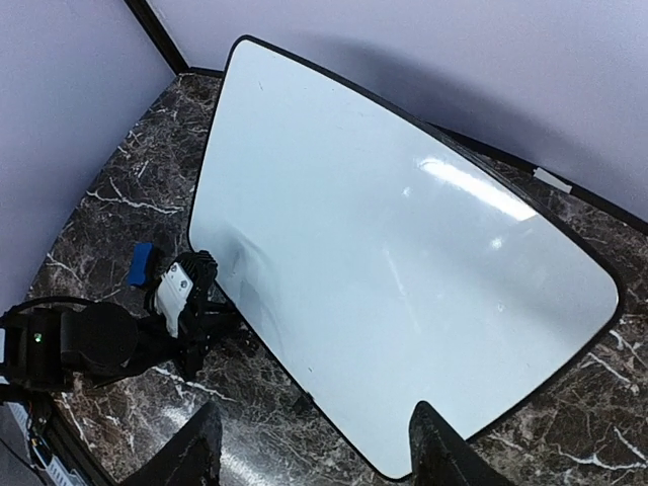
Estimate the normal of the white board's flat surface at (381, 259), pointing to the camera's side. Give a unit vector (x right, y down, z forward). [-0.64, 0.19, -0.74]
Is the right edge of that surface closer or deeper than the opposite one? closer
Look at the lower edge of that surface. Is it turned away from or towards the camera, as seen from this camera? away from the camera
